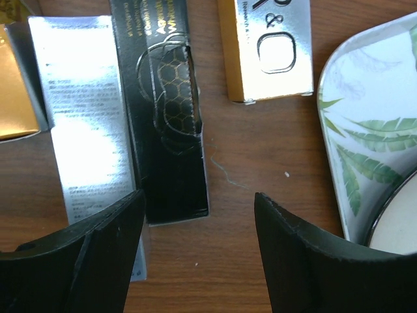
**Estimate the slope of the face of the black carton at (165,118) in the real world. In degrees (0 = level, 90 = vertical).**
6°

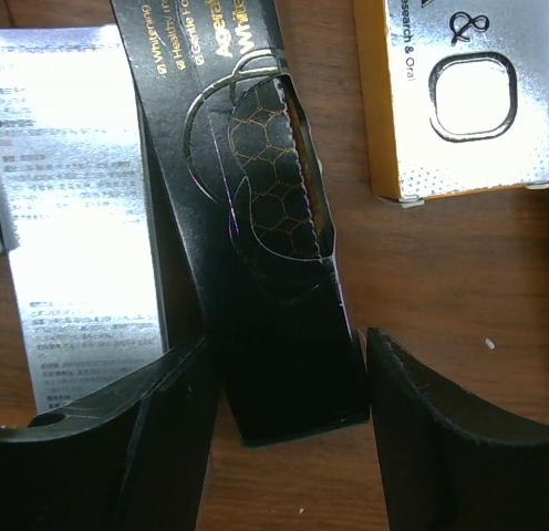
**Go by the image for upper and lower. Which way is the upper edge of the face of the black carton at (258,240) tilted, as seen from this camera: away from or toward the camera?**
Toward

